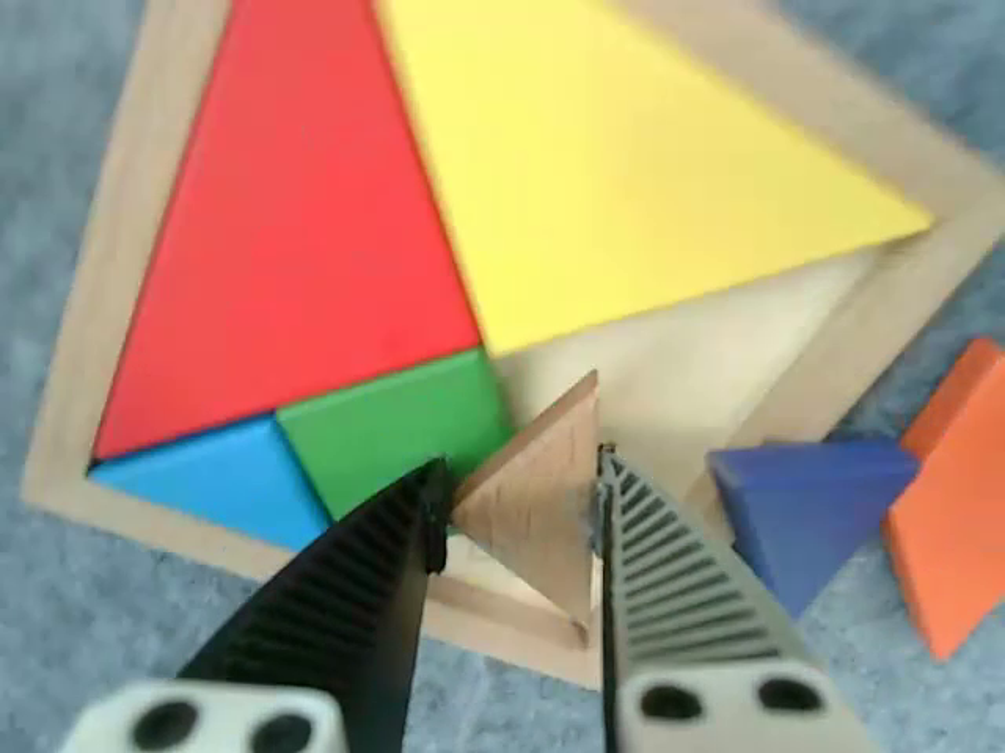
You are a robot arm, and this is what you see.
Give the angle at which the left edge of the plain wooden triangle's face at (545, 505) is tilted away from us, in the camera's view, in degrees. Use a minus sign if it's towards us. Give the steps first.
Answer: Normal (right, down, forward): [-0.05, 0.45, -0.89]
Result: 0
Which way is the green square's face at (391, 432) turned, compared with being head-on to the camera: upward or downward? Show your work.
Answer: Normal (right, down, forward): [0.04, 0.50, -0.87]
Result: Downward
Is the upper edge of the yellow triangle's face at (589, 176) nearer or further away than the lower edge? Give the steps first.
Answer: Normal (right, down, forward): [0.04, 0.47, -0.88]
Result: Nearer
